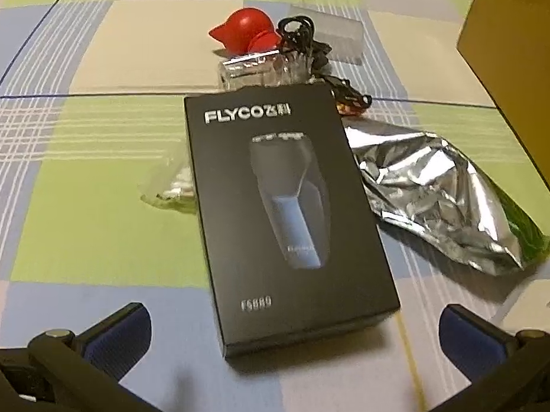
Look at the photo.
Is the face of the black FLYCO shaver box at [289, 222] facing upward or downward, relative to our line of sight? upward
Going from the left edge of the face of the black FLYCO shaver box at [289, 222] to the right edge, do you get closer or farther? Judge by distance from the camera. farther
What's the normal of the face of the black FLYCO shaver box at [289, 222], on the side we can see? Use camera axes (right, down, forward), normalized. (0.12, -0.41, -0.90)
